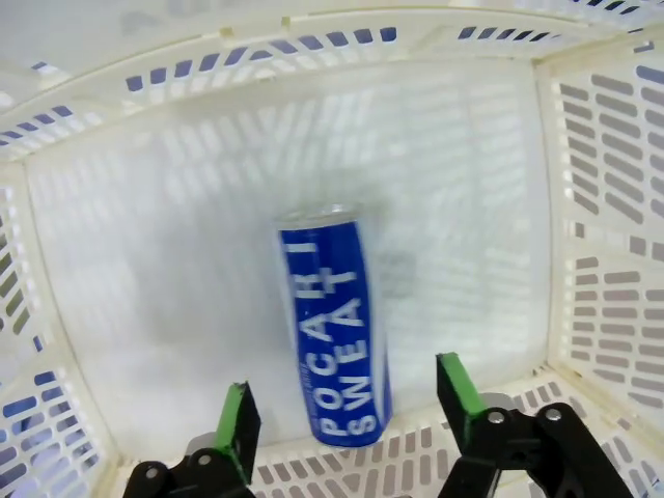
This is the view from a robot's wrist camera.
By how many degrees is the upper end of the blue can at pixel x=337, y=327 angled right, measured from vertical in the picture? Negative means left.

-8

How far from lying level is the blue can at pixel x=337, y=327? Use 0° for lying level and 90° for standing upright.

1°

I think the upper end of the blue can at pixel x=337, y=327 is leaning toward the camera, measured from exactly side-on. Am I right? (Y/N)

Y

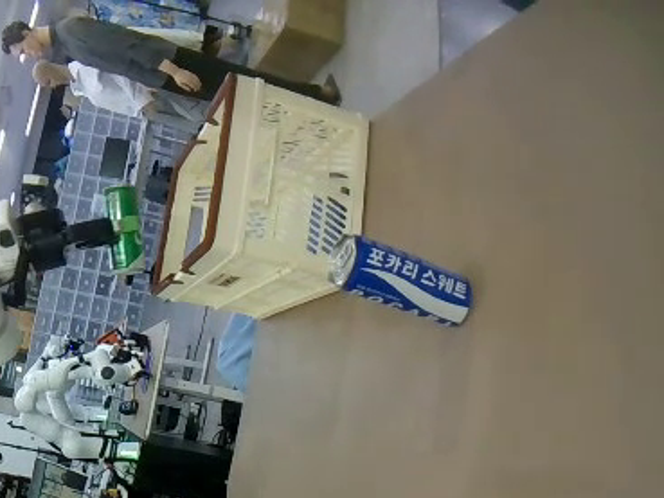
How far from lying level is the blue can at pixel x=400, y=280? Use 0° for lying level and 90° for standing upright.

87°

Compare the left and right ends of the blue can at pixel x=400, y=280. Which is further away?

the right end

